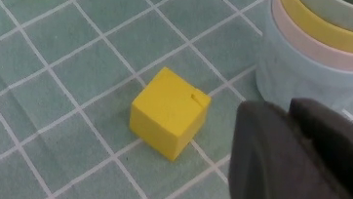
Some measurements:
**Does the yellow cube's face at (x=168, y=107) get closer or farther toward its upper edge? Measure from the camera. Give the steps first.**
Normal (right, down, forward): x=0.08, y=-0.48, z=-0.87
Result: farther

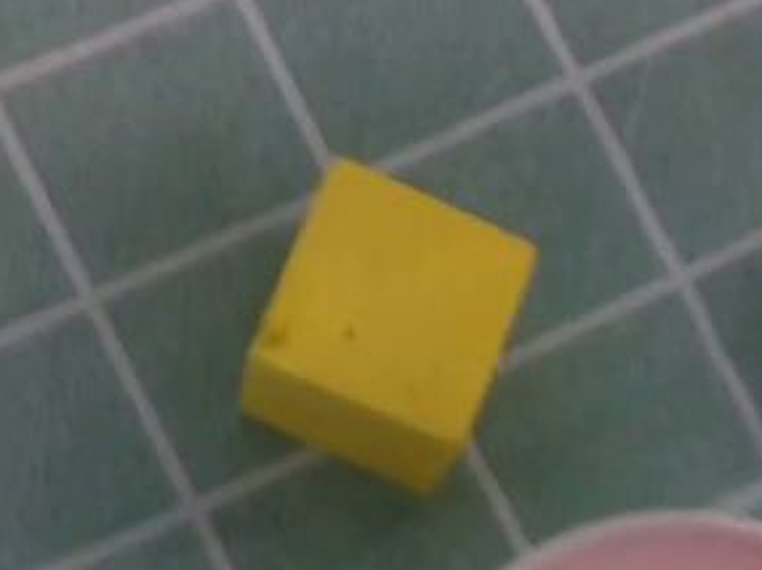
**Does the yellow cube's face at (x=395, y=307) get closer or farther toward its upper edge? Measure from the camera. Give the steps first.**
Normal (right, down, forward): x=0.11, y=-0.38, z=-0.92
Result: farther

